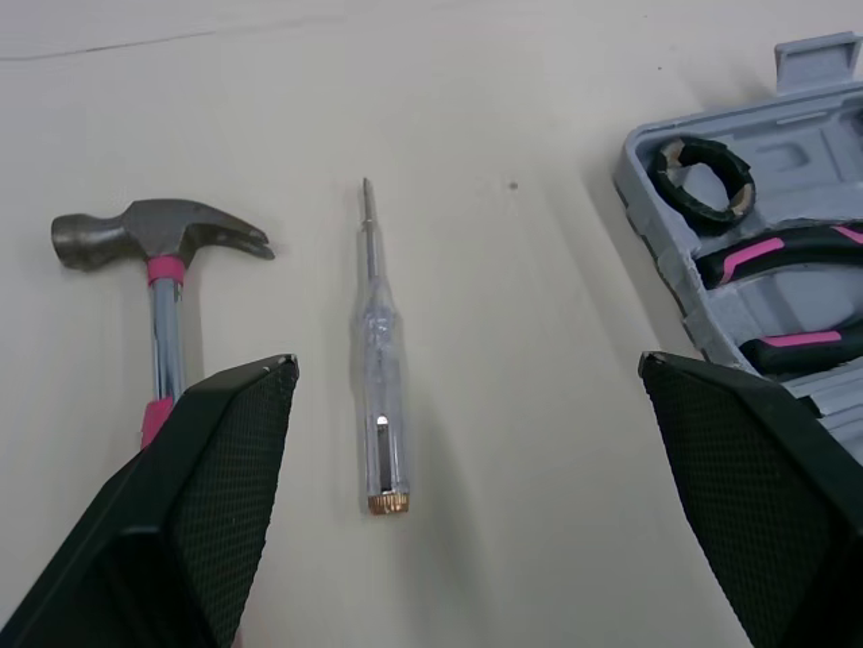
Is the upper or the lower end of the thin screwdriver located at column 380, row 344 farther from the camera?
upper

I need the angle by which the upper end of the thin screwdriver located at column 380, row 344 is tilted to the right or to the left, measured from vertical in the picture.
left by 3 deg

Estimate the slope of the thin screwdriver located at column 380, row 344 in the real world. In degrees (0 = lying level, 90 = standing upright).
1 deg

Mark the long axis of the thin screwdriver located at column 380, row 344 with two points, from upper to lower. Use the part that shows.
column 370, row 178 and column 390, row 513

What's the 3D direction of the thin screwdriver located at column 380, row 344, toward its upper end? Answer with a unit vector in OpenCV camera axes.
(-0.09, -0.92, 0.38)

